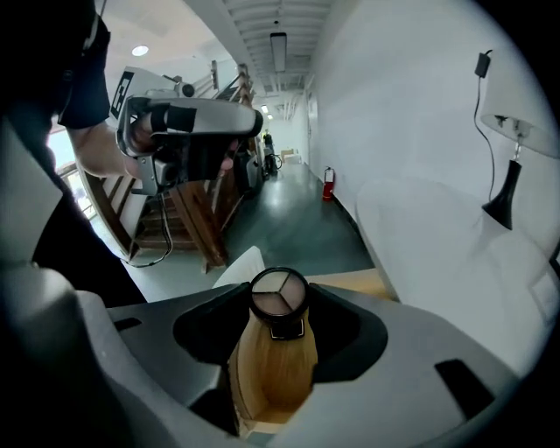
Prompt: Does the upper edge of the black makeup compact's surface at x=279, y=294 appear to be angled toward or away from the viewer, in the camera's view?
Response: Away from the viewer.

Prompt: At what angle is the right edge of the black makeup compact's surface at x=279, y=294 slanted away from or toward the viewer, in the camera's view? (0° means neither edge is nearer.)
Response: 2 degrees toward the viewer.

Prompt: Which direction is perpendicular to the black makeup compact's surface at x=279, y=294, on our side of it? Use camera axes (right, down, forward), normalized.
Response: [-0.04, -0.69, -0.73]

